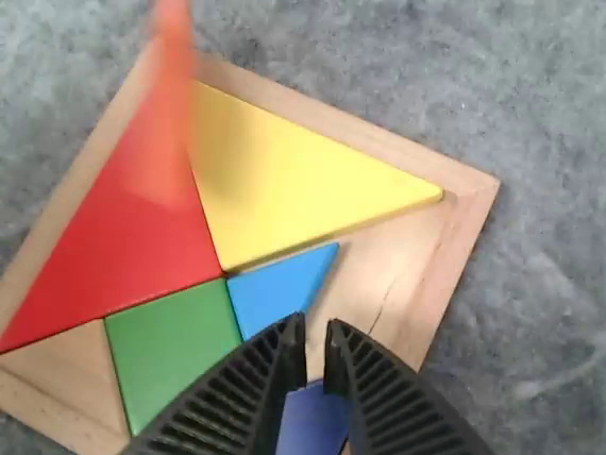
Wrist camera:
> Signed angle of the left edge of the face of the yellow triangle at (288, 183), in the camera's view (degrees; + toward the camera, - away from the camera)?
-11
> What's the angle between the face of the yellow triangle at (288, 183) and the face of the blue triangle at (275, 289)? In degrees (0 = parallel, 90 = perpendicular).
2°
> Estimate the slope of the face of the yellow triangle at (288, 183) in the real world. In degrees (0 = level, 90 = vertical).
1°
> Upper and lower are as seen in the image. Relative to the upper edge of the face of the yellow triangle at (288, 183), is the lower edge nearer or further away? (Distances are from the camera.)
nearer
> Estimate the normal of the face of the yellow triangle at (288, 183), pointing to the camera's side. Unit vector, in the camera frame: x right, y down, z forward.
(-0.16, -0.28, -0.95)
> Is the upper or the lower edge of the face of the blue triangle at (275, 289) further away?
upper
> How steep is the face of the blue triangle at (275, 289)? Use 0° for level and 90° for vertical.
3°
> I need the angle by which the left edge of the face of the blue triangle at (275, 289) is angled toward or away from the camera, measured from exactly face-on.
12° away
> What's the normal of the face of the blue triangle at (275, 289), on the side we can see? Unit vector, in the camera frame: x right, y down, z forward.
(-0.15, -0.30, -0.94)
